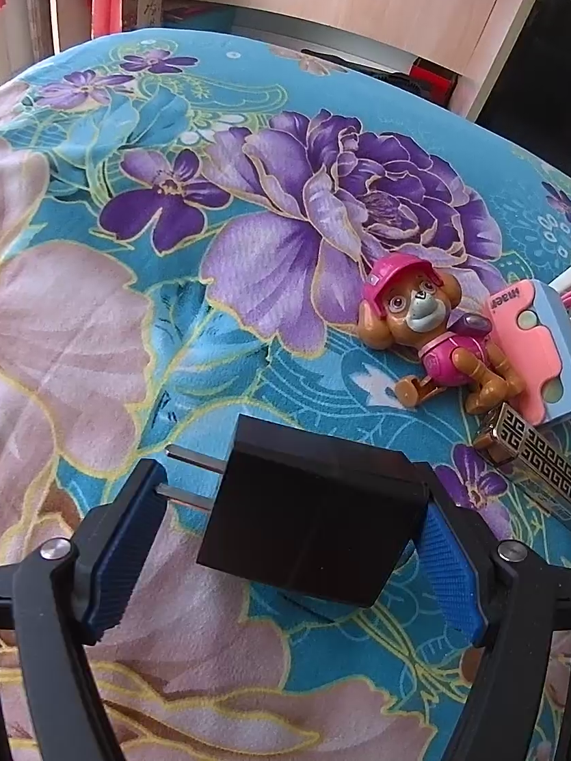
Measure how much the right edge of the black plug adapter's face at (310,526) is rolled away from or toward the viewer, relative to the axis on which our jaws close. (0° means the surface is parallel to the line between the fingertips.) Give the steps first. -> Normal (right, down, forward): x=-0.05, y=0.17, z=-0.98
Line between the fingertips: x=1.00, y=0.01, z=0.03
Result: 4° toward
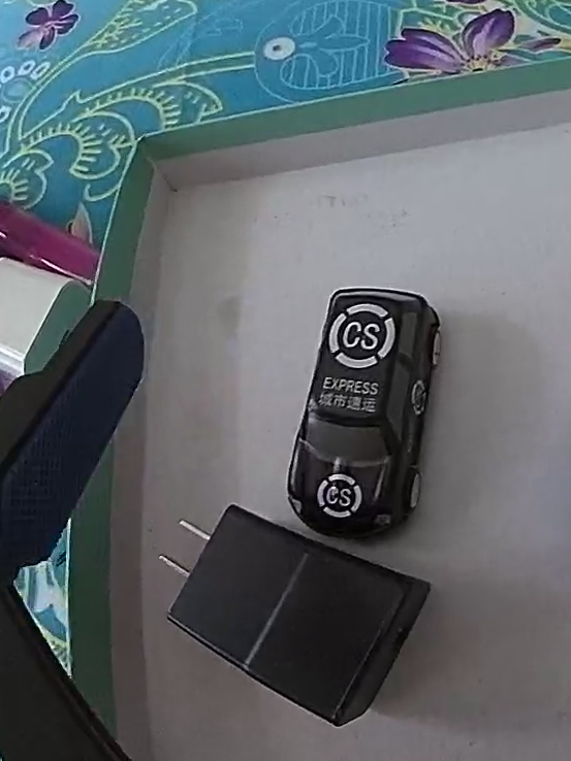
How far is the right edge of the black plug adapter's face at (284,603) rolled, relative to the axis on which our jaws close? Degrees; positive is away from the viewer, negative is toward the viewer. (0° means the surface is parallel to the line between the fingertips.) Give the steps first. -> Normal (right, down, forward): x=-0.37, y=-0.36, z=-0.86
Line between the fingertips: x=0.99, y=0.04, z=-0.16
Result: -14
